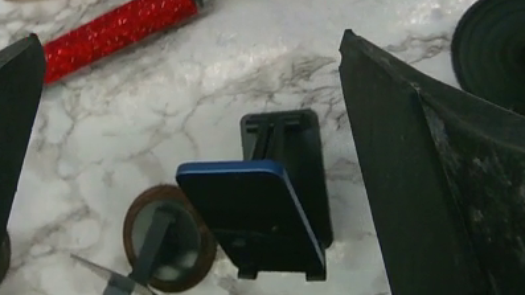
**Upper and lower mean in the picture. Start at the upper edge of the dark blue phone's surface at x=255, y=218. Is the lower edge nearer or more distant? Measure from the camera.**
More distant.

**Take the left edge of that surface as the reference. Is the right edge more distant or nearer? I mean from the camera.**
Nearer.

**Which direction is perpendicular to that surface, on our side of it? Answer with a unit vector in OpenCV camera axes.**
(-0.08, 0.84, -0.53)

